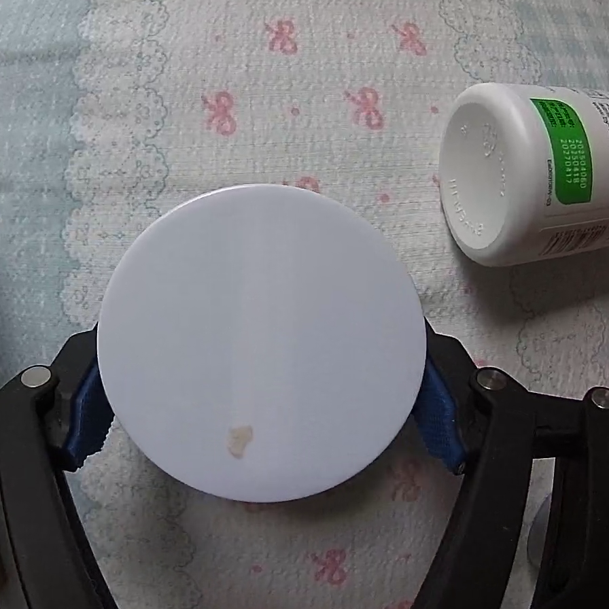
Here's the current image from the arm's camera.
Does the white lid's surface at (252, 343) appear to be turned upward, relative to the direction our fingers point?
yes

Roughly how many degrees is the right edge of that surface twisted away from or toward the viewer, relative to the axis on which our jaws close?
toward the viewer by 1 deg

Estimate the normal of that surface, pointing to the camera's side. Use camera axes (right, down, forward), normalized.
[0.09, -0.05, -0.99]

